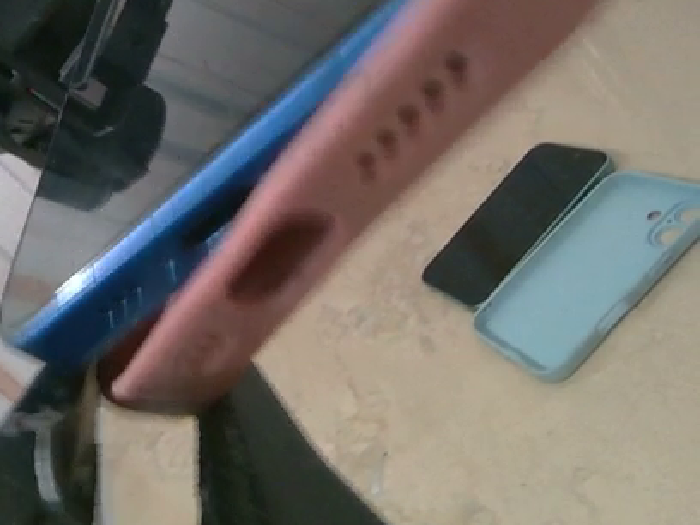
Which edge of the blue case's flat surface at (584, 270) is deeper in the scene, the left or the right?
the left edge
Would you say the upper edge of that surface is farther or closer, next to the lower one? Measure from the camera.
farther
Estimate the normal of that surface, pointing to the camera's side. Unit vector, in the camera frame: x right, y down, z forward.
x=-0.57, y=-0.61, z=-0.55
